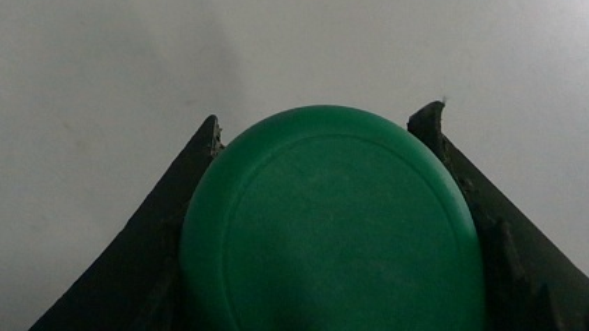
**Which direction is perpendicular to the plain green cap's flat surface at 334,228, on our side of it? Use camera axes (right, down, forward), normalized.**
[0.14, -0.17, -0.98]

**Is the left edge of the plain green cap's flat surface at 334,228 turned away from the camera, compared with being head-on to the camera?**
no

